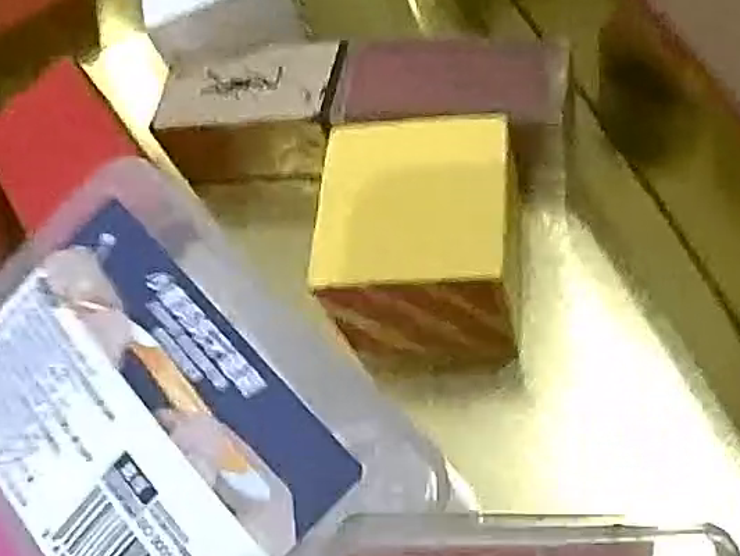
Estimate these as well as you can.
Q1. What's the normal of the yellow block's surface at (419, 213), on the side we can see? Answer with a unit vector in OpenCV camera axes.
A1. [-0.25, -0.43, -0.87]

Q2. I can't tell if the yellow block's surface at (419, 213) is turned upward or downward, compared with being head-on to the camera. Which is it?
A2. Up.

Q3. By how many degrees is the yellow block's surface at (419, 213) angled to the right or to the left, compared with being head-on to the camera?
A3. Left by 13°.

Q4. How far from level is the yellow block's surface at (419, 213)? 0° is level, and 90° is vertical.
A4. 3°.

